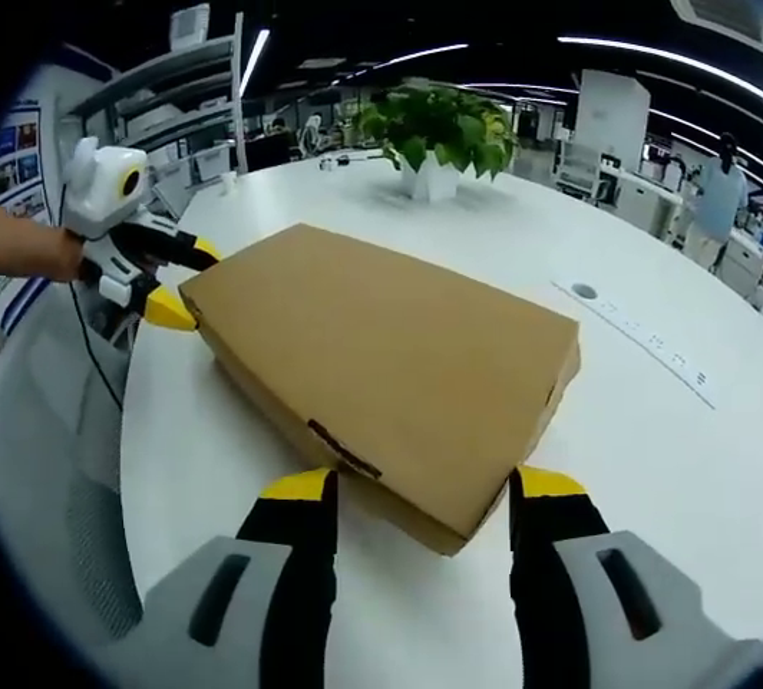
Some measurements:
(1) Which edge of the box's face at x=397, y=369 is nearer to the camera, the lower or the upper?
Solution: Lower.
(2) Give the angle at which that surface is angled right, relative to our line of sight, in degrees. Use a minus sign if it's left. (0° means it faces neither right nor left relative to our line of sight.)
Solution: -3
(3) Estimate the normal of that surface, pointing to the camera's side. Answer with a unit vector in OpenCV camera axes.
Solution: (-0.07, -0.73, -0.68)
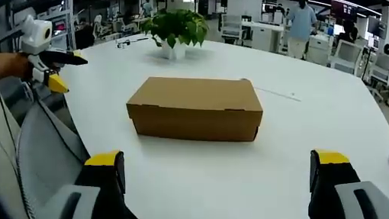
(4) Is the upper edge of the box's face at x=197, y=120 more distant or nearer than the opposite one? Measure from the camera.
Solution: Nearer.
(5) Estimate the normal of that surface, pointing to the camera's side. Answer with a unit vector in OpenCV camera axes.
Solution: (-0.12, 0.61, -0.79)
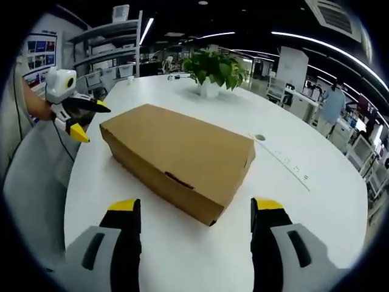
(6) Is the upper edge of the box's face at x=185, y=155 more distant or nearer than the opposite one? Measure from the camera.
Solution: More distant.
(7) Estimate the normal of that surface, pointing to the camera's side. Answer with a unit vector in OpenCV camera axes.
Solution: (0.07, -0.79, -0.61)
